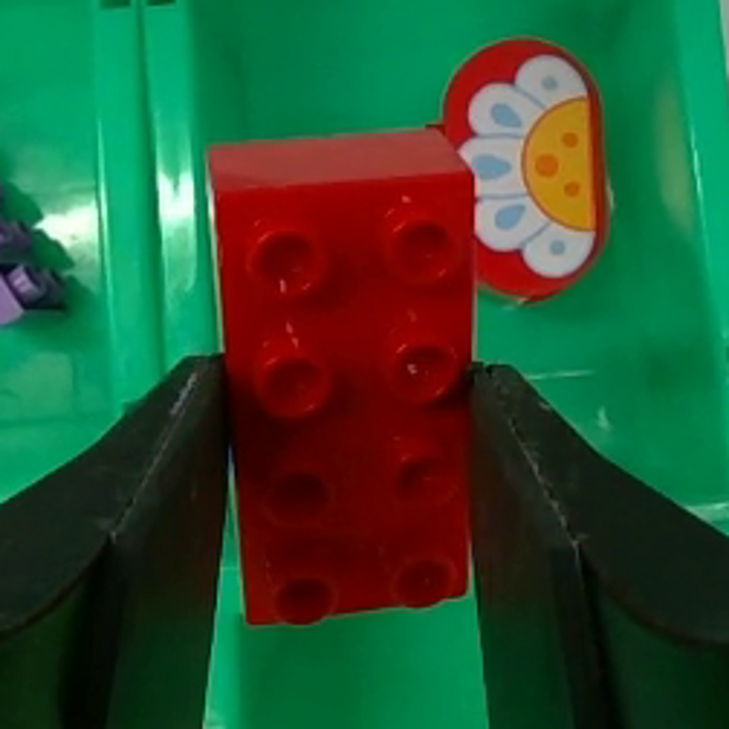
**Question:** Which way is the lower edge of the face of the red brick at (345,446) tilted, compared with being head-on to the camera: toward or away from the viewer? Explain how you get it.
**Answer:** Normal (right, down, forward): [0.08, 0.44, -0.89]
Result: Away

